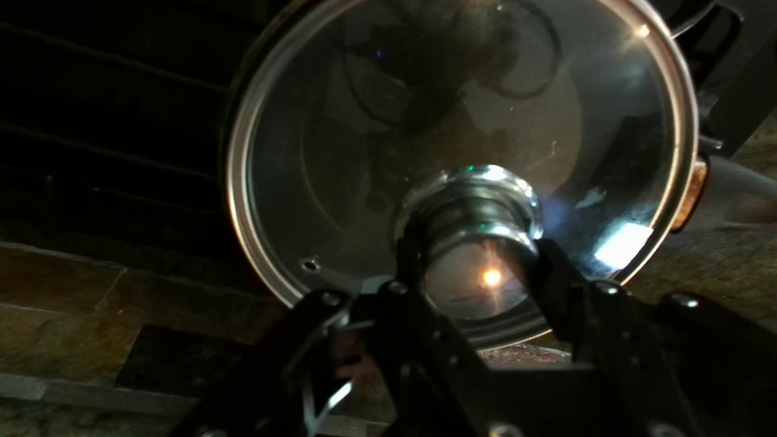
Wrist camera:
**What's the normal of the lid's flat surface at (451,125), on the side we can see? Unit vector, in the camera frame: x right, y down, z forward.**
[0.06, 0.55, -0.83]

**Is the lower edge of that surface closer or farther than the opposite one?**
Farther

